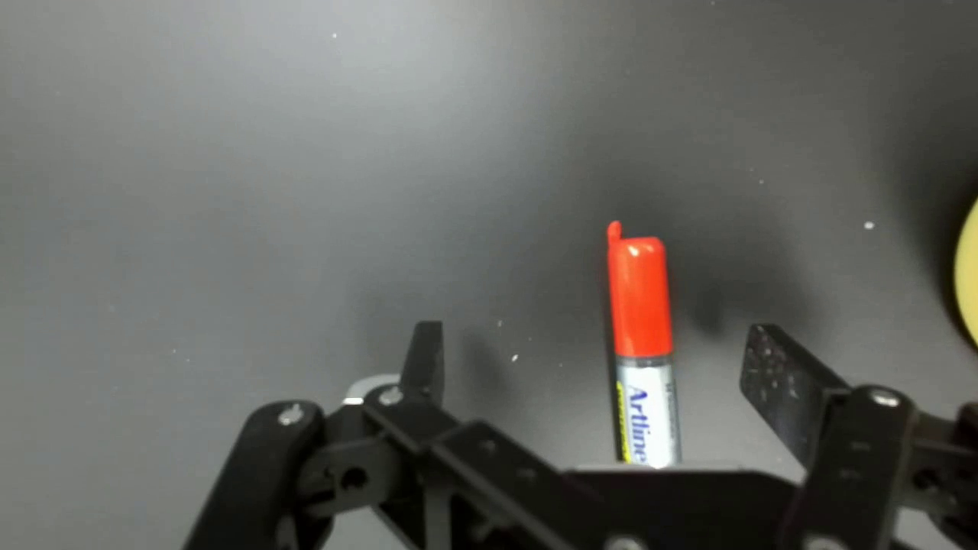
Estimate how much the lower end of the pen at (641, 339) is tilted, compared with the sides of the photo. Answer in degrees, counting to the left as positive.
-4
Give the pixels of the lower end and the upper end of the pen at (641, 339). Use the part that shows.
(651, 467) and (632, 219)
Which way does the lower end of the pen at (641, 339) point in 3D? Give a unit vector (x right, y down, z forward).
x=0.08, y=1.00, z=0.03
